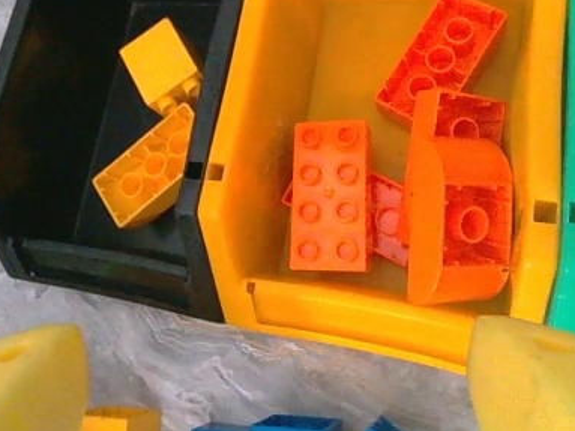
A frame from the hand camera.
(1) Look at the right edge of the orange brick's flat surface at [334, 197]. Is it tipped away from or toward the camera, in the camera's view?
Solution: toward
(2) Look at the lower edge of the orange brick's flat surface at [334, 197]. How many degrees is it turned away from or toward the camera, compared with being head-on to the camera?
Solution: 10° toward
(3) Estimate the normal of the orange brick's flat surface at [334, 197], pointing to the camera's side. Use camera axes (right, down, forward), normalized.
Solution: x=-0.25, y=-0.14, z=-0.96
